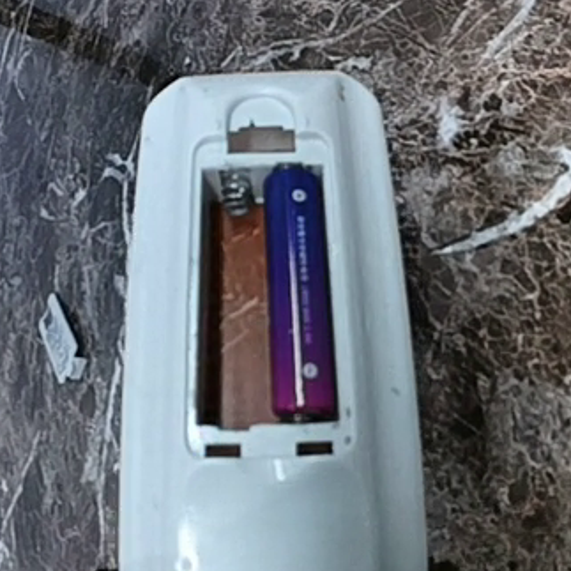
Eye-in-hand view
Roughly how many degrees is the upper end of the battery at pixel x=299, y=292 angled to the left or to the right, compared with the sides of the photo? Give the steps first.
Ends: upper x=290, y=164; lower x=307, y=421
Result: to the left by 4°
